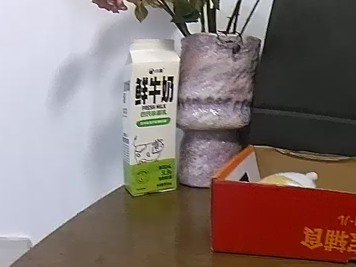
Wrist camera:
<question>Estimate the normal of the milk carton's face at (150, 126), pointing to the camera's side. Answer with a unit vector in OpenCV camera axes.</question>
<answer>x=0.29, y=0.09, z=-0.95</answer>
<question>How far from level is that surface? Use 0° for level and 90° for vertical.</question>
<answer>89 degrees</answer>
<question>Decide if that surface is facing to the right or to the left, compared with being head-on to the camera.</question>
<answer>to the right</answer>
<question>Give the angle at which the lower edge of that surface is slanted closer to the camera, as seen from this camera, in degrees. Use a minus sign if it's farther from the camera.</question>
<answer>-4</answer>
